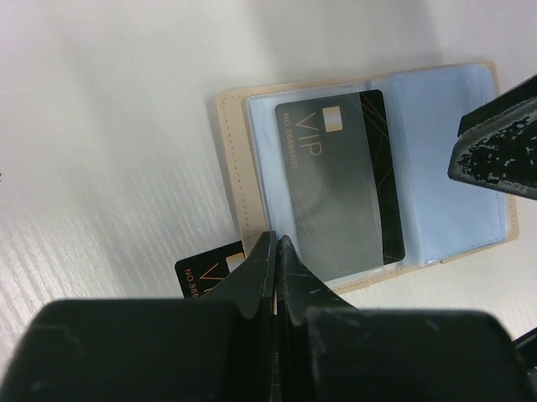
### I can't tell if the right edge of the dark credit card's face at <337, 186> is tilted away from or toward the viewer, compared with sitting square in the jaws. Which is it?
Away

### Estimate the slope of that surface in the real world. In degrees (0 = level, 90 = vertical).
2 degrees

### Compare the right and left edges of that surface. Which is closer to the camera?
Left

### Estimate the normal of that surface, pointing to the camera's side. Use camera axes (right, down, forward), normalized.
[0.20, 0.06, -0.98]

